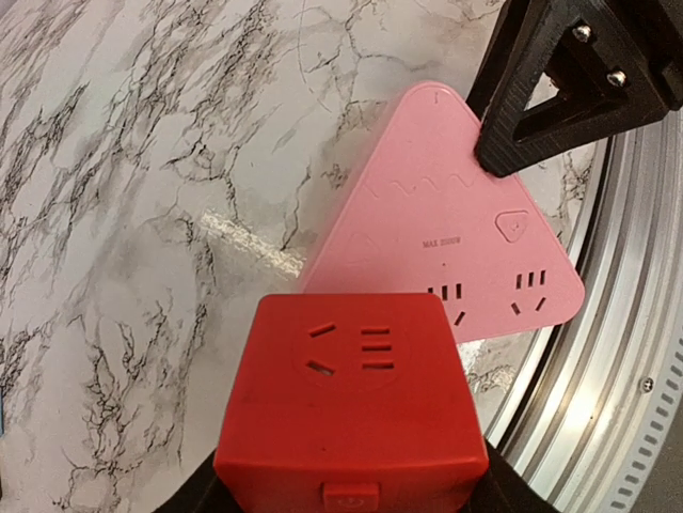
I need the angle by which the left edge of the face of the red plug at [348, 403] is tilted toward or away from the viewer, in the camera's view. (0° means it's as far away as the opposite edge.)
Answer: 0 degrees
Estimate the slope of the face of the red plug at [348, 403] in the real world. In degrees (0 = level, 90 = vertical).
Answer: 50 degrees
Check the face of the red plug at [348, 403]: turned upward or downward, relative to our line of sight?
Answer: up
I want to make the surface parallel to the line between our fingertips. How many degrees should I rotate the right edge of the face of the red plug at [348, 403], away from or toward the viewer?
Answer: turn it 1 degree toward the viewer
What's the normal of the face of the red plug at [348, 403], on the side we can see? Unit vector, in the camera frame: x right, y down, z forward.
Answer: (-0.01, -0.86, -0.50)
